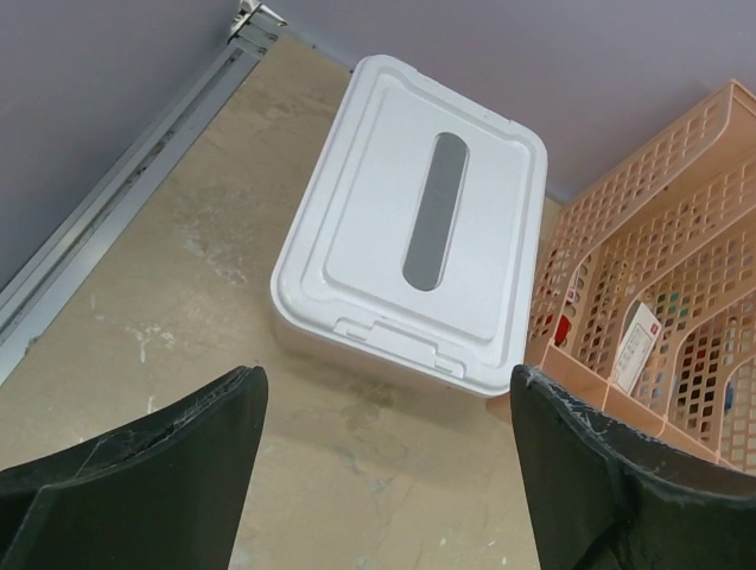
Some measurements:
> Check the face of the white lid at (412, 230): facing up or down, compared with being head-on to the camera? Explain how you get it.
Normal (right, down, forward): x=0.32, y=-0.36, z=-0.88
Result: up
